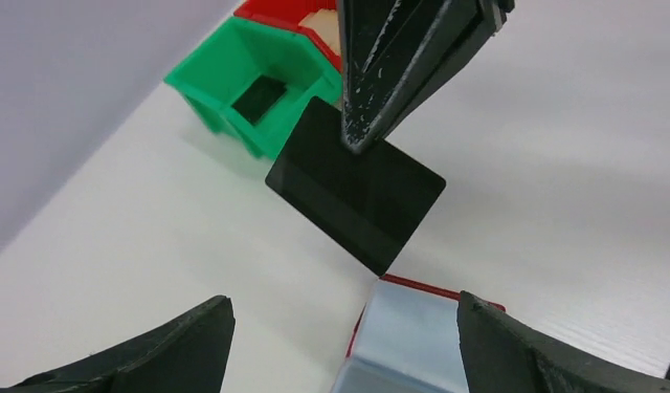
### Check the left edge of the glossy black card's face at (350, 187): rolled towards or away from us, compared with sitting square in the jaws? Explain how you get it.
Normal (right, down, forward): (-0.43, -0.13, -0.89)
Line between the fingertips: (1.00, -0.01, -0.03)
Result: away

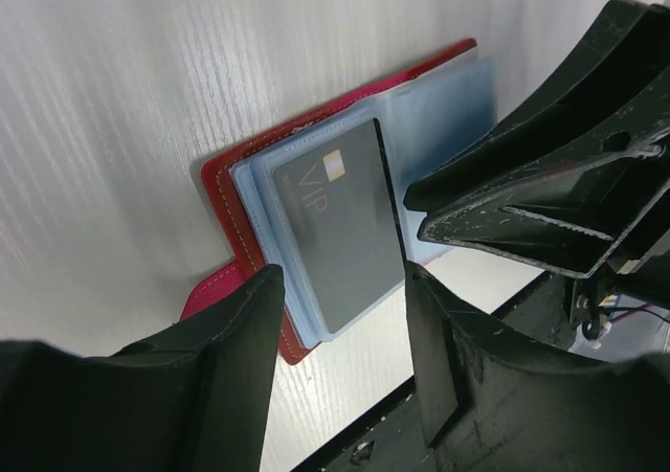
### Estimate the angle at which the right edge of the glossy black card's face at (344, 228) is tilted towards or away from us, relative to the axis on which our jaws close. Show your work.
Normal (right, down, forward): (0.58, 0.31, -0.75)
Line between the fingertips: (1.00, 0.00, -0.03)
Result: 37° away

